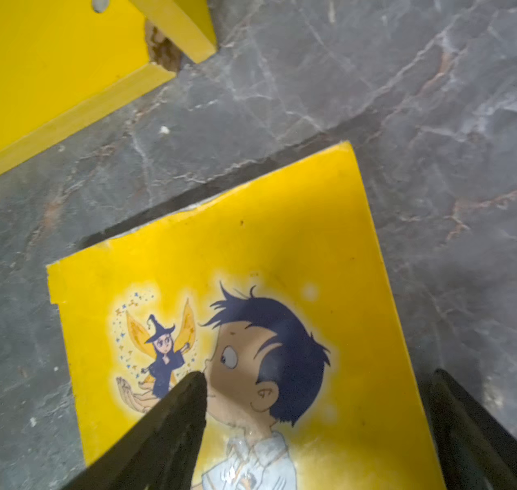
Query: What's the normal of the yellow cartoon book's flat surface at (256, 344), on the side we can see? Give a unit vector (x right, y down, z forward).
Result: [-0.43, 0.02, -0.90]
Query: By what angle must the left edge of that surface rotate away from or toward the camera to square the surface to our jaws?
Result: turn it toward the camera by 14°
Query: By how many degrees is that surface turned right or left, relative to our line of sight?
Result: left by 27°
